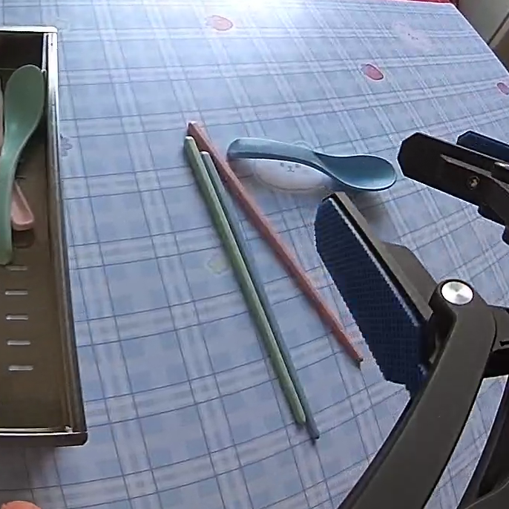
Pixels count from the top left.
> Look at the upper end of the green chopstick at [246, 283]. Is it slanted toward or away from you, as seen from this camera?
Away from me
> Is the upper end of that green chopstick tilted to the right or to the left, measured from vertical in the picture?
To the left
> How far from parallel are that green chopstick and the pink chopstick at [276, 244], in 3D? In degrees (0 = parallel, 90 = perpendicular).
13 degrees
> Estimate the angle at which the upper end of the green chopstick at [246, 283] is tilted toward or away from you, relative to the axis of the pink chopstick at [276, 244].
6 degrees away from me
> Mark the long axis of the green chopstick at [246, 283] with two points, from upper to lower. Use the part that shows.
[185, 137] and [302, 426]
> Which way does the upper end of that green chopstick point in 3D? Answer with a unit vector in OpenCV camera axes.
(-0.39, -0.90, 0.19)
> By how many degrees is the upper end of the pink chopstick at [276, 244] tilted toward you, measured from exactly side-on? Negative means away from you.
-4
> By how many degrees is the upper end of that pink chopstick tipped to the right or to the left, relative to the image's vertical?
35 degrees to the left
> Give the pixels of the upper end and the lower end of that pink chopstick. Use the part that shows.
[189, 122] and [360, 364]
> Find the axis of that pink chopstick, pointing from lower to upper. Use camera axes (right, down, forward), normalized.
(-0.57, -0.82, 0.07)
